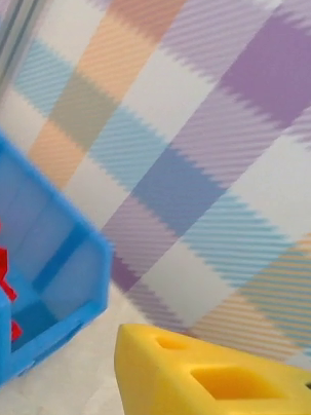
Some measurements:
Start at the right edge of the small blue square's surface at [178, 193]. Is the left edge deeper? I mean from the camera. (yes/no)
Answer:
Yes
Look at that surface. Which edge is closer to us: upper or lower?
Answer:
The upper edge
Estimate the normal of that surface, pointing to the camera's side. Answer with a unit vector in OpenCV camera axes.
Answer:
[-0.39, 0.21, -0.89]
